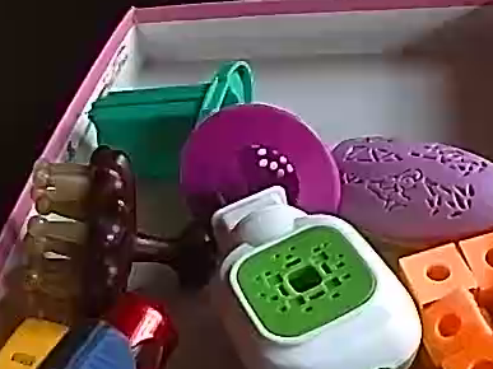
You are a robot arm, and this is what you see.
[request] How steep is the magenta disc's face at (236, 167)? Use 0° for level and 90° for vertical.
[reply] 55 degrees
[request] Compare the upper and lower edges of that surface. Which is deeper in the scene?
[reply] lower
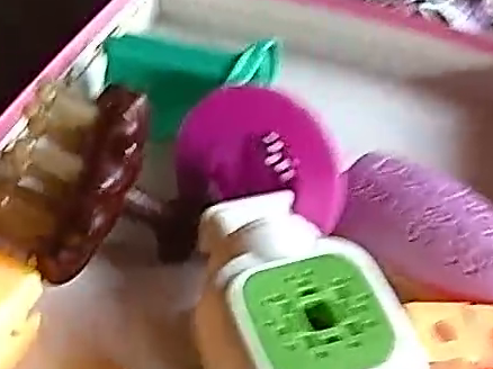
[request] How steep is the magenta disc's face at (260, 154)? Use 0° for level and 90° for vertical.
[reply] 54 degrees
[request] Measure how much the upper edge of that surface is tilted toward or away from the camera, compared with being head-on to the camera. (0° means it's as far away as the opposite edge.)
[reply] 2 degrees toward
